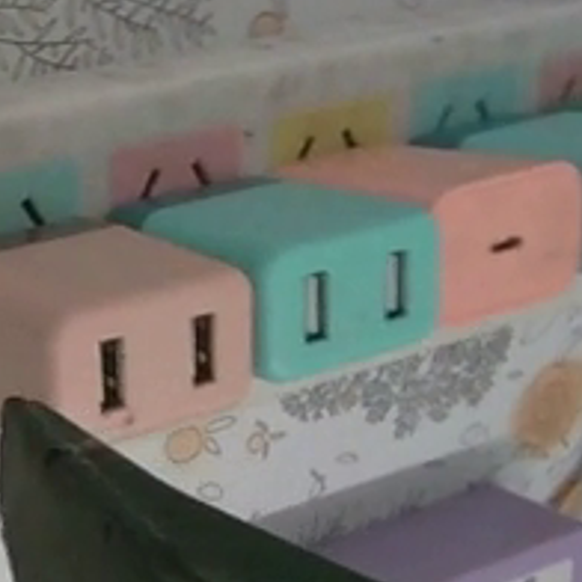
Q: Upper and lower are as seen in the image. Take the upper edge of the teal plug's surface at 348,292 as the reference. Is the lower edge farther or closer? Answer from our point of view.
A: Farther
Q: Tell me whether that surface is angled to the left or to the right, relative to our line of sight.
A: Right
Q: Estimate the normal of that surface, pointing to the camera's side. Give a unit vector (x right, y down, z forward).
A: x=0.70, y=0.21, z=-0.68
